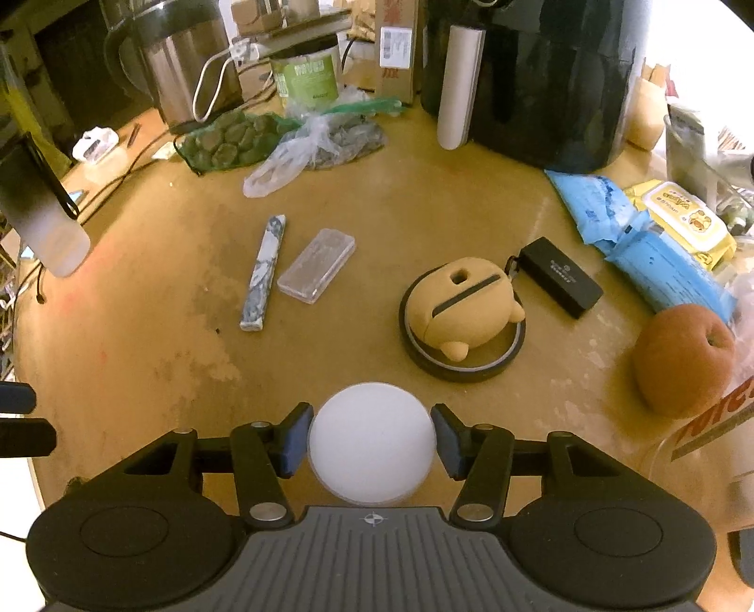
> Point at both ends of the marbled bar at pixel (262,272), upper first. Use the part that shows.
(279,213) and (248,331)
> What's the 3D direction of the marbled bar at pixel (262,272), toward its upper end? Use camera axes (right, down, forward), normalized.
x=0.00, y=-0.81, z=0.58
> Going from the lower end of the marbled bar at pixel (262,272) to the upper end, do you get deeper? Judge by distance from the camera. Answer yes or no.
yes
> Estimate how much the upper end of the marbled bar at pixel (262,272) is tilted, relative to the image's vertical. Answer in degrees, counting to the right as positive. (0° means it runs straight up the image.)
14
